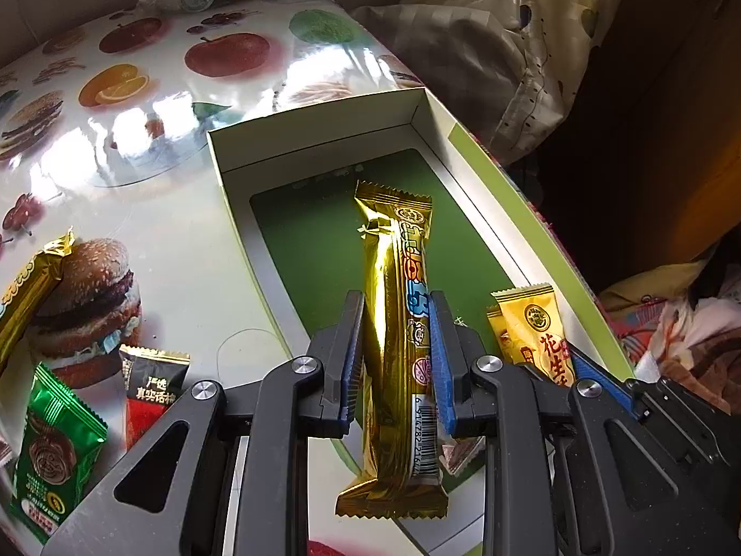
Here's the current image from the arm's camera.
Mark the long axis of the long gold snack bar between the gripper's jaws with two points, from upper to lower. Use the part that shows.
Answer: (395,180) and (399,520)
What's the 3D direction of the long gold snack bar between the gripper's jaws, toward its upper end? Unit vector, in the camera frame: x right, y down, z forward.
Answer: x=0.03, y=-0.90, z=0.44
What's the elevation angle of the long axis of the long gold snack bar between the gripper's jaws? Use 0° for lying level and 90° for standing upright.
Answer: 3°
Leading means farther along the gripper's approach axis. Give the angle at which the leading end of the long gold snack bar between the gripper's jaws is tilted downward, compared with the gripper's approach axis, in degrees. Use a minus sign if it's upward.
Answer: -38
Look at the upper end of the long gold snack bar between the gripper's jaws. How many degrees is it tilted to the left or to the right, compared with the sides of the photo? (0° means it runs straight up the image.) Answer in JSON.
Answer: {"direction": "left", "degrees": 1}
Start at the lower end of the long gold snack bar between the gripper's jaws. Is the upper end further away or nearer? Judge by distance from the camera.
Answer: further away
